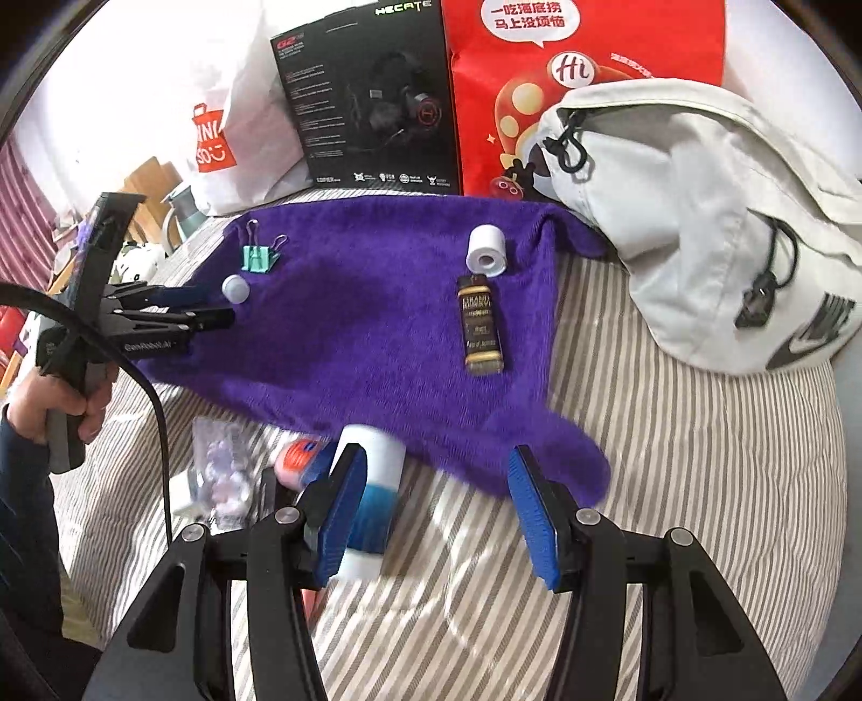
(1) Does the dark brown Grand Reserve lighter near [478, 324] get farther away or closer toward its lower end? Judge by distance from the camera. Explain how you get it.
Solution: Ends: lower [484, 375]; upper [472, 274]
Axis, upper to lower (right, down, forward): [0.00, 0.83, -0.56]
Result: closer
